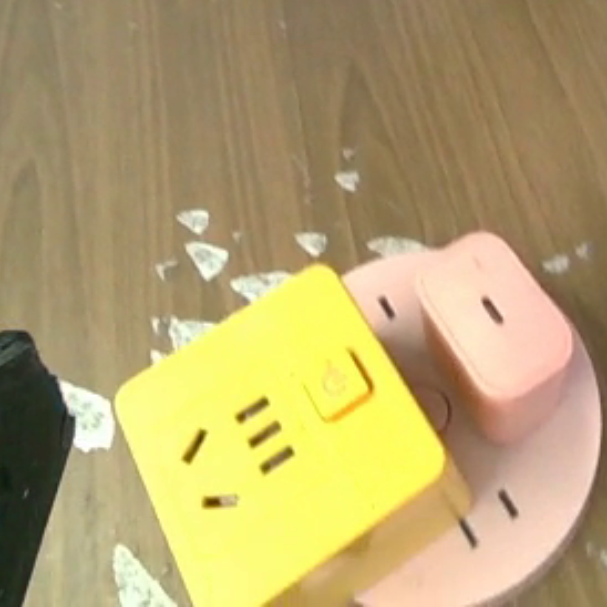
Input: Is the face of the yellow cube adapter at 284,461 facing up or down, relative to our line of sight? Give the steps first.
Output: Normal (right, down, forward): [-0.25, -0.34, -0.91]
Result: up
